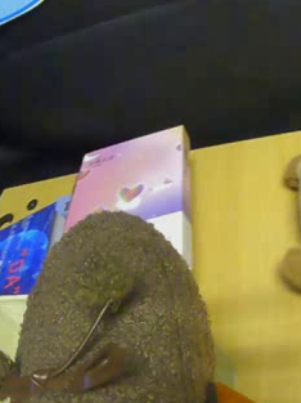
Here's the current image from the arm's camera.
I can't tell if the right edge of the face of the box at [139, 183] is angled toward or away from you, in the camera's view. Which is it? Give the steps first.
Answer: Normal (right, down, forward): [-0.44, -0.65, -0.63]
Result: Toward me
